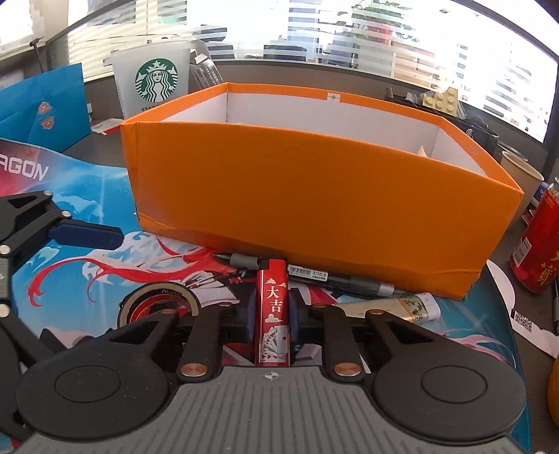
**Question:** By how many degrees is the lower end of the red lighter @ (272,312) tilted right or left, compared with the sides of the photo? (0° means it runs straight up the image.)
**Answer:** left by 1°

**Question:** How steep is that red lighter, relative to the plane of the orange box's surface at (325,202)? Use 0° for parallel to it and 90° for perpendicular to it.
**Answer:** 75°

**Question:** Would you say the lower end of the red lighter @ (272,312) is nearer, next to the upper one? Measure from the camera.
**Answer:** yes

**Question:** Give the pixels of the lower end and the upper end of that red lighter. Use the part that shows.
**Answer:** (271,366) and (273,258)

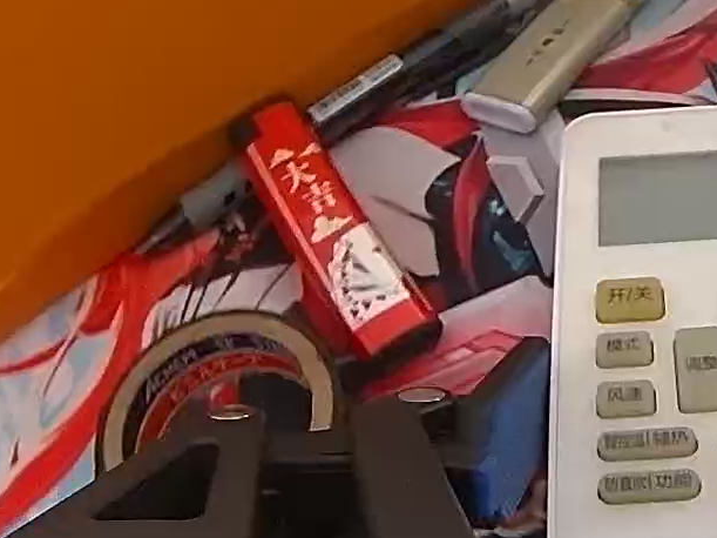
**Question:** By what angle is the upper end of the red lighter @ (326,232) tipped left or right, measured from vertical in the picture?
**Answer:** left by 29°

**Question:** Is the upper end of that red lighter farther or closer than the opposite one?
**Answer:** farther

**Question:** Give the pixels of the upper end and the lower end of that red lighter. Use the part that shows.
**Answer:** (262,109) and (395,352)

